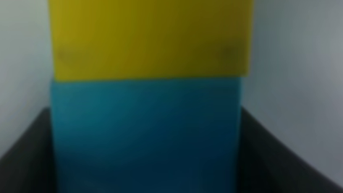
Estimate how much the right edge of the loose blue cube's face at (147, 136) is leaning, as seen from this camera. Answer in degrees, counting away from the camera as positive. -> 4
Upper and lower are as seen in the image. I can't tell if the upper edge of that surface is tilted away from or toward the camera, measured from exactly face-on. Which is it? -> Toward the camera
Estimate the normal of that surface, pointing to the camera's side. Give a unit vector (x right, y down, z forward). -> (0.12, 0.46, -0.88)
